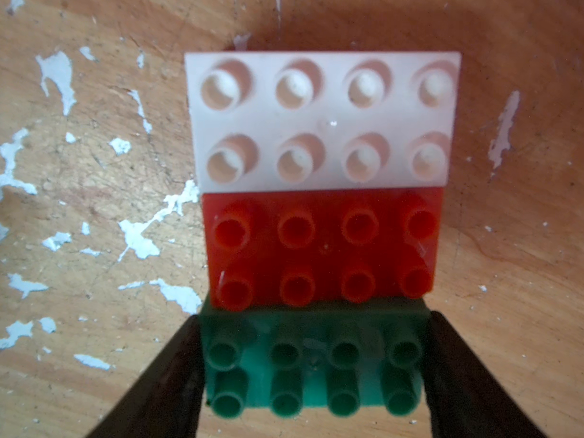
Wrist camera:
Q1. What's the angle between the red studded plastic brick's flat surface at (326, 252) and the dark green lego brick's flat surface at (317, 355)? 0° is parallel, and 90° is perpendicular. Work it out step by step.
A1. Normal (right, down, forward): (-0.01, 0.43, -0.90)
Other normal: (-0.05, 0.40, -0.91)
Result: 3°.

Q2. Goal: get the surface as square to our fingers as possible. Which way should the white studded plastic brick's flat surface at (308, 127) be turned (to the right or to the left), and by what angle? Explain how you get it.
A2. Normal (right, down, forward): (-0.01, 0.41, -0.91)
Fingers: (0.07, -0.62, 0.78)
Result: Turn it to the left by 4°.

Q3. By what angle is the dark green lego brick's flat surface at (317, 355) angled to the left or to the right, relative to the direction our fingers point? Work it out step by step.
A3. Normal (right, down, forward): (-0.05, 0.40, -0.91)
Fingers: (0.07, -0.62, 0.78)
Result: To the right by 1°.

